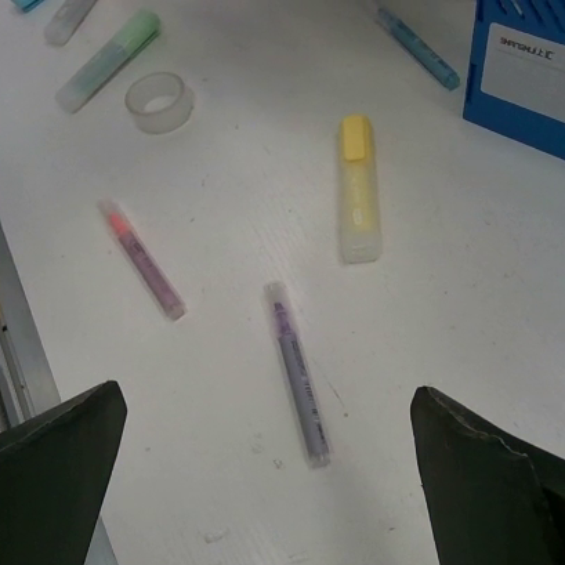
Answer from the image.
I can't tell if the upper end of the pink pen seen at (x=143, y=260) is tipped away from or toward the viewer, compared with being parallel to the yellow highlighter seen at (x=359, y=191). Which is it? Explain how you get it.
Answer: Ends: upper (x=103, y=199); lower (x=180, y=317)
Axis, lower to upper (right, down, forward): [-0.53, -0.65, 0.54]
Other ends: upper (x=355, y=115); lower (x=362, y=262)
Other axis, lower to upper: [0.02, -0.89, 0.45]
Result: Away.
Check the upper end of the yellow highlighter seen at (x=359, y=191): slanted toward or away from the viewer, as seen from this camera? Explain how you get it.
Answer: Ends: upper (x=355, y=115); lower (x=362, y=262)
Axis, lower to upper (right, down, forward): [0.02, -0.89, 0.45]
Result: Away.
